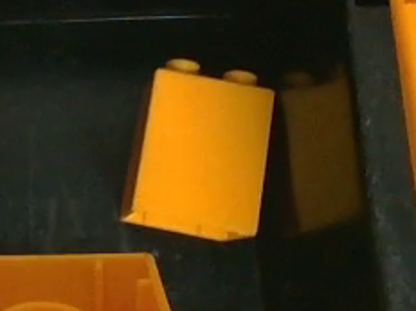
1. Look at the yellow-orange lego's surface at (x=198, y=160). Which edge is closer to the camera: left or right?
The left edge
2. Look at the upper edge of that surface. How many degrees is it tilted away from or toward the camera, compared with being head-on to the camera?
8 degrees away from the camera
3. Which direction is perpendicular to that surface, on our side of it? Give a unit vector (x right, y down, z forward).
(0.23, -0.14, -0.96)
